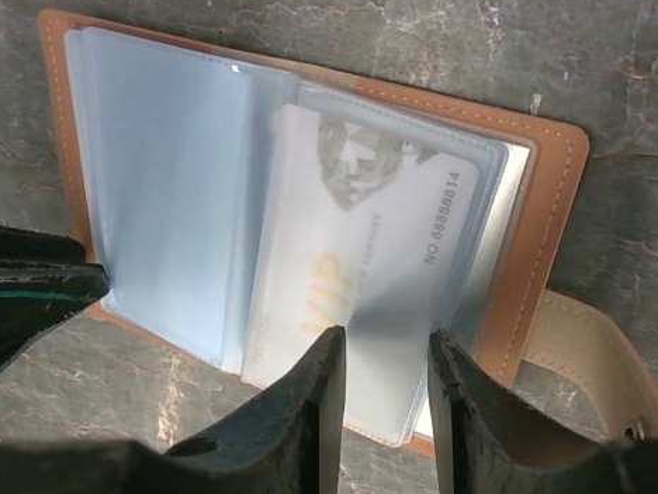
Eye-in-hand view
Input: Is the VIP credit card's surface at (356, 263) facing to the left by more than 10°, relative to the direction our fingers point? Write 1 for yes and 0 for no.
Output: 1
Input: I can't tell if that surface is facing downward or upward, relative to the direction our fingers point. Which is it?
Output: Up.
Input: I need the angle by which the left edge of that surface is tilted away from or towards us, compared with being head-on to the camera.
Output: Away by 26°.
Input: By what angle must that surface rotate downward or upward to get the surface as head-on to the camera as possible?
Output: Turn it up by 22°.
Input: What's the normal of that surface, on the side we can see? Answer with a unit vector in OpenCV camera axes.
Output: x=-0.45, y=0.31, z=-0.84
